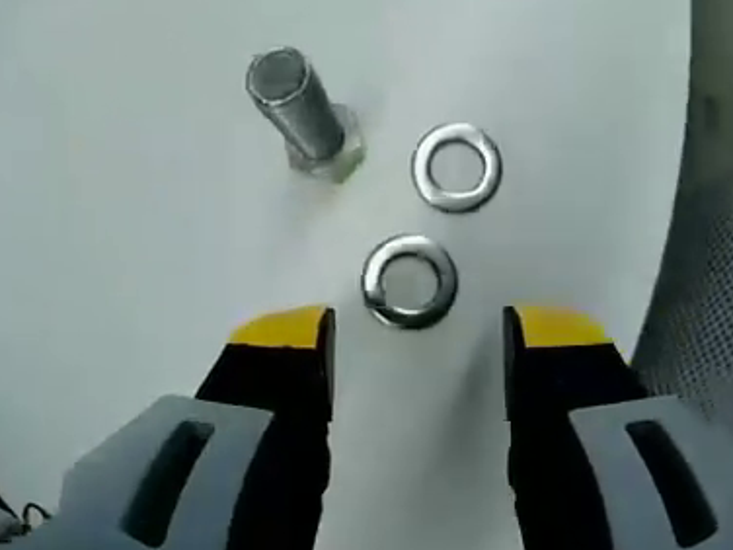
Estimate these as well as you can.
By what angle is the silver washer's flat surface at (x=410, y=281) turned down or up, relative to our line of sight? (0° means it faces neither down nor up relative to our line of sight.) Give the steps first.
Normal (right, down, forward): [-0.11, 0.04, -0.99]
Result: Down by 3 degrees.
